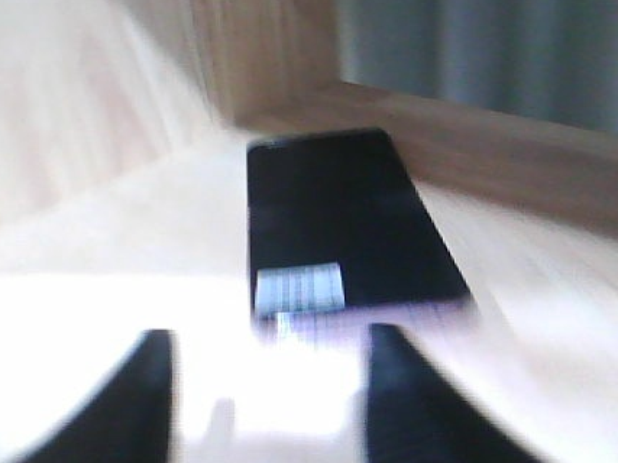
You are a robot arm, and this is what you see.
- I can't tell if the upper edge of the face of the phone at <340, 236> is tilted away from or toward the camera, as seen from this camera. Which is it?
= away from the camera
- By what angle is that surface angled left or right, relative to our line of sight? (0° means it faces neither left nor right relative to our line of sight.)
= left by 6°
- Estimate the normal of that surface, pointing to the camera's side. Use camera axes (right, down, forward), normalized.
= x=-0.08, y=-0.86, z=-0.51
